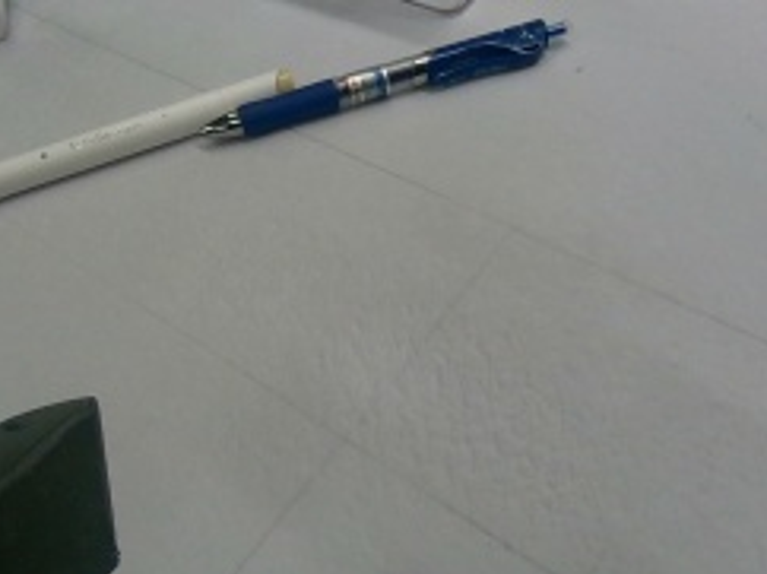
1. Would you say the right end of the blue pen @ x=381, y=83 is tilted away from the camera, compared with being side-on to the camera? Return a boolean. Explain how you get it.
Ends: right x=566, y=33; left x=204, y=132
Axis, left to right (right, down, forward): x=0.96, y=-0.27, z=0.08
Result: true
